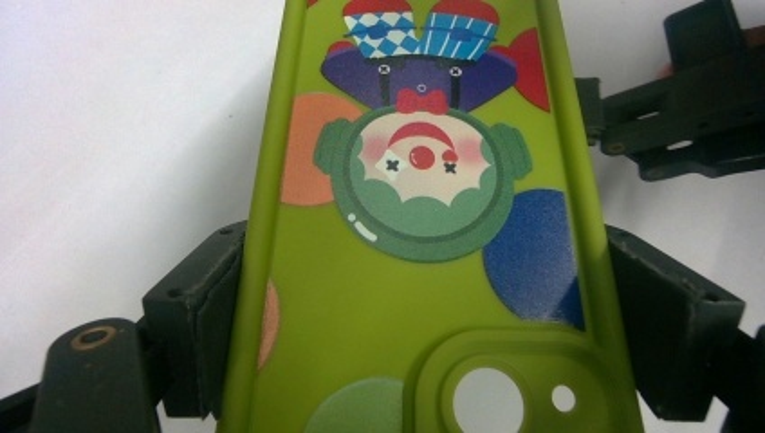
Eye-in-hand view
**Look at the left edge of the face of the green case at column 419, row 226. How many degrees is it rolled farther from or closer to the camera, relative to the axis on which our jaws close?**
farther by 1°

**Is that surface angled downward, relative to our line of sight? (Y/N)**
N

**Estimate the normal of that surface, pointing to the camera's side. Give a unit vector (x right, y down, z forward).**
(-0.01, -0.31, -0.95)

